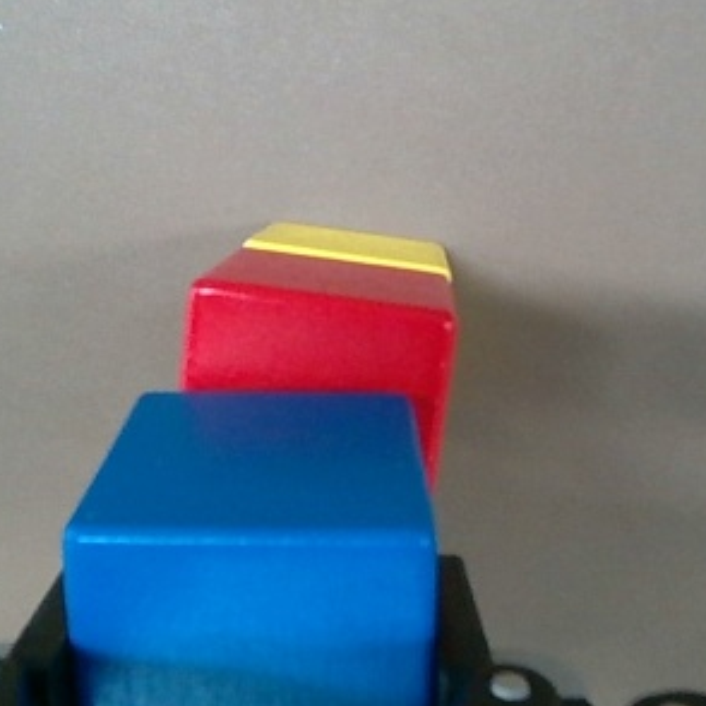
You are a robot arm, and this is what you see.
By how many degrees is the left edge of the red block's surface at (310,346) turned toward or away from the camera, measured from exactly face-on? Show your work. Normal (right, down, forward): (-0.02, 0.34, -0.94)
Result: Away by 4 degrees
